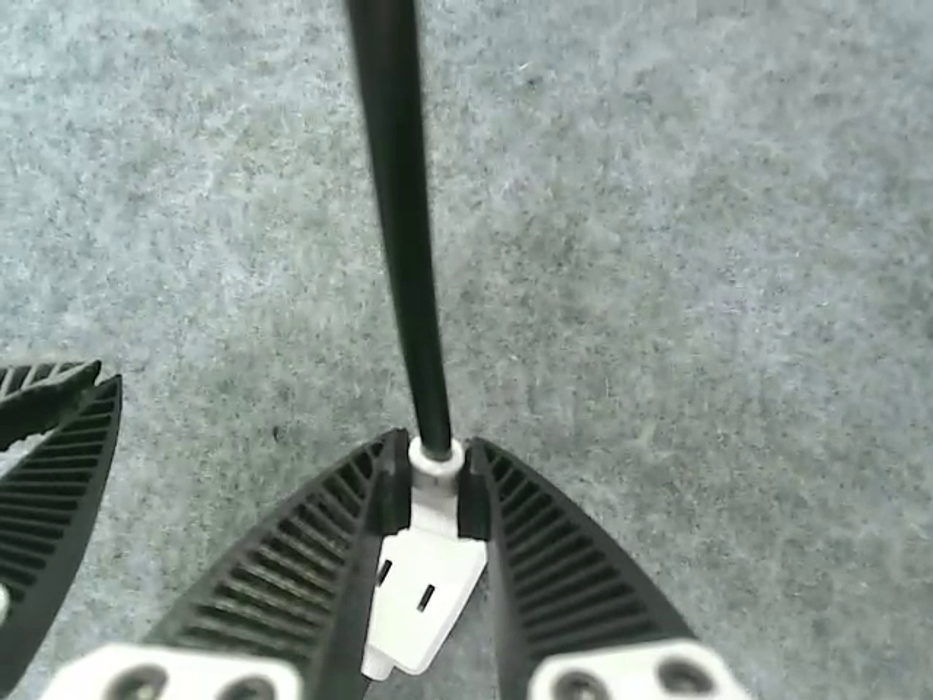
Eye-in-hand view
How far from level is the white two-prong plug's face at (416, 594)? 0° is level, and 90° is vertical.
0°.
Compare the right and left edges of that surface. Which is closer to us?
The right edge.
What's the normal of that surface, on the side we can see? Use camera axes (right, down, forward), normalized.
[-0.16, -0.13, -0.98]
